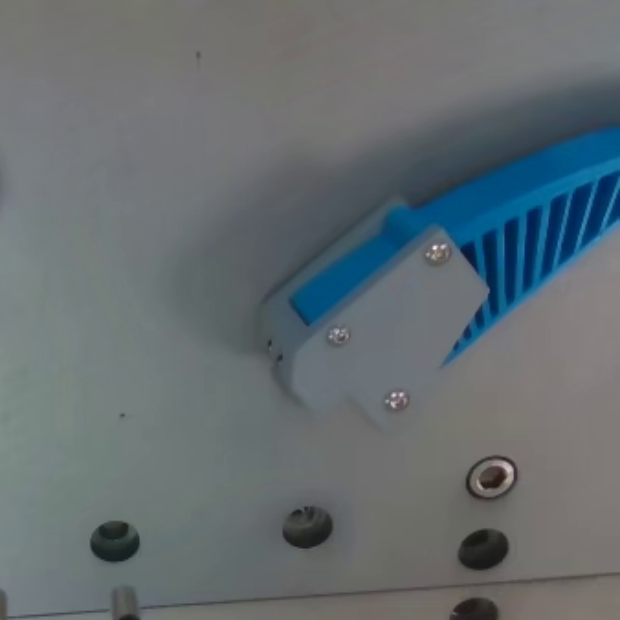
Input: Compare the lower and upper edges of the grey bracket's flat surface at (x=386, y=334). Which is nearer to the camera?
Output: the upper edge
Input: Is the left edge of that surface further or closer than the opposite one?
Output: closer
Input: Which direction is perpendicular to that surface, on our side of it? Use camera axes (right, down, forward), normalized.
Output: (0.29, 0.34, -0.90)
